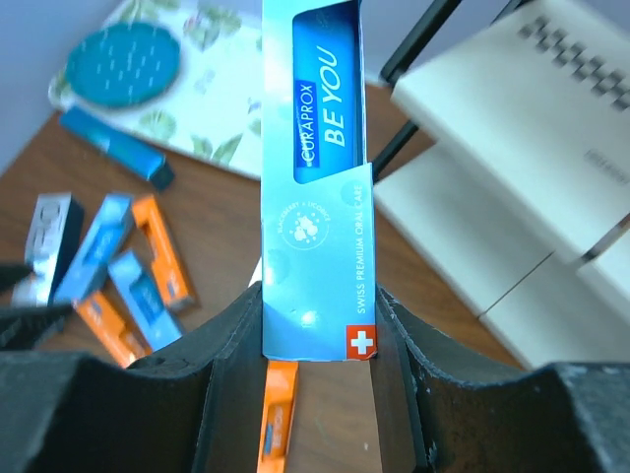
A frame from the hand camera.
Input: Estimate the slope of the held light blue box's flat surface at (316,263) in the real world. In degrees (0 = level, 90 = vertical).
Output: 15 degrees
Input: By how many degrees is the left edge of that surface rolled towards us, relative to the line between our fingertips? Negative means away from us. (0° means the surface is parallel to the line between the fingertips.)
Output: -1
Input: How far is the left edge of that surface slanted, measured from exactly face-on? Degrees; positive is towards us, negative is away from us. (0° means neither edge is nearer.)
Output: -2
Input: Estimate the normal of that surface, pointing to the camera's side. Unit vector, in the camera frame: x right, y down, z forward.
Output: [-0.04, -0.12, -0.99]
